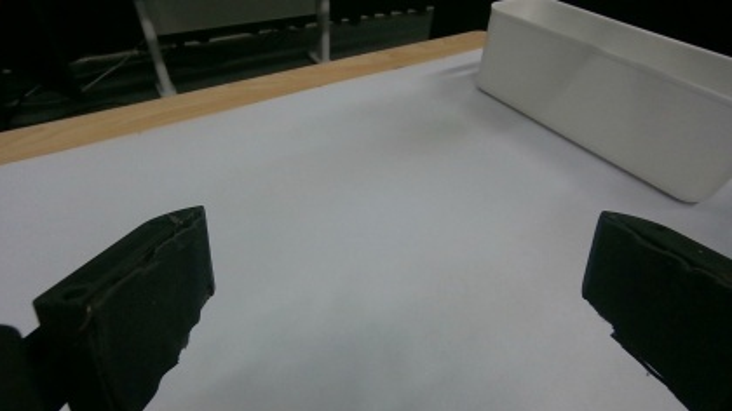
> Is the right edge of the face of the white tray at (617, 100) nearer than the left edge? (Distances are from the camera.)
yes
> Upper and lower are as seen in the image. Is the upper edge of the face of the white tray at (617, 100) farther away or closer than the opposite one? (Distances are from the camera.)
closer
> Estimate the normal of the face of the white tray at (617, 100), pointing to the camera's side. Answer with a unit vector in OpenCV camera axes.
(-0.81, 0.39, -0.44)
